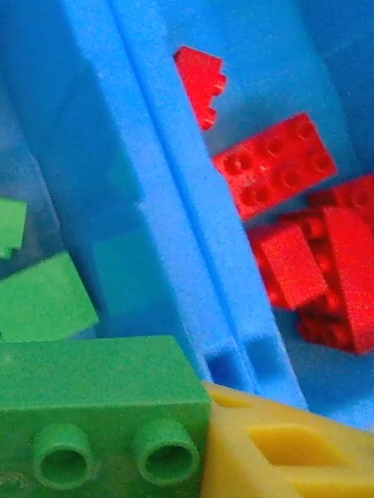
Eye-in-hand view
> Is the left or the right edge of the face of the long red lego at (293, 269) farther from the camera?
the right edge
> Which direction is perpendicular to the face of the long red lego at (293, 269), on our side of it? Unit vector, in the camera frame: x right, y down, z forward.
x=0.41, y=0.02, z=-0.91
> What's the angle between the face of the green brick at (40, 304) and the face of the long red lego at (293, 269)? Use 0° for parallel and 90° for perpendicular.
2°
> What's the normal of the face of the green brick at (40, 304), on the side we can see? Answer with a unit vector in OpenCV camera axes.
x=0.40, y=-0.01, z=-0.92
